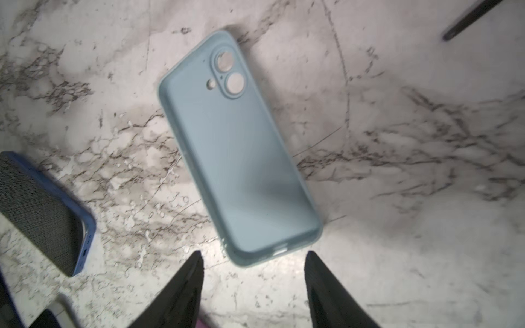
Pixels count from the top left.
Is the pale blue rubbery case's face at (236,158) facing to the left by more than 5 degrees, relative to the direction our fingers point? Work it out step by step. Normal (right, down, forward): x=-0.23, y=0.09, z=-0.97
Fingers: x=-0.04, y=-0.48, z=0.88
Result: Yes.
